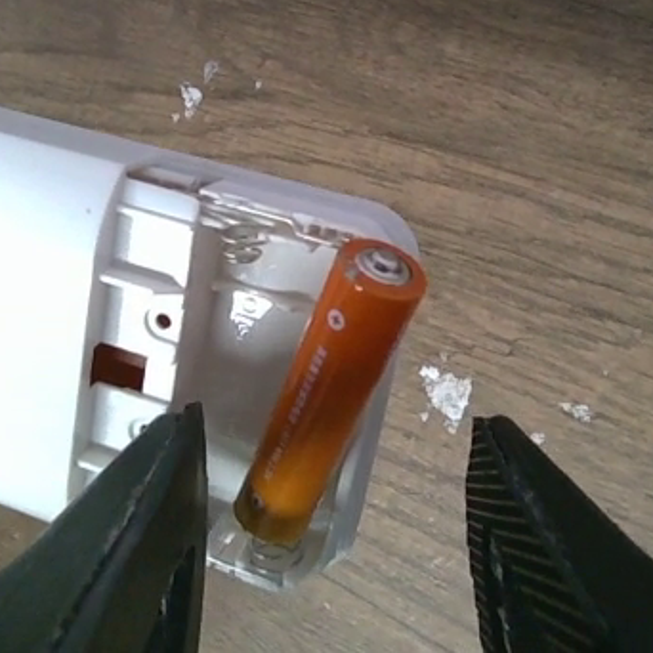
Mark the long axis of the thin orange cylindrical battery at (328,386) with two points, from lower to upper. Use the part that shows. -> (263,541) and (388,244)
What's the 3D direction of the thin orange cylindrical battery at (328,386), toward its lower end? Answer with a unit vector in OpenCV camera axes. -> x=-0.35, y=0.84, z=0.41
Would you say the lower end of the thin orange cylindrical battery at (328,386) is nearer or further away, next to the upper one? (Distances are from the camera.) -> further away
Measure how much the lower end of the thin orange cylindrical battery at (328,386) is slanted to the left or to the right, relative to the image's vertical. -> to the left by 23 degrees
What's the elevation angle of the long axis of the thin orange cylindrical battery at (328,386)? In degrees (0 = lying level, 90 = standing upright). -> 13 degrees
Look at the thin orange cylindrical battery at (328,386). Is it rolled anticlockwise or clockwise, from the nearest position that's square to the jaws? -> clockwise
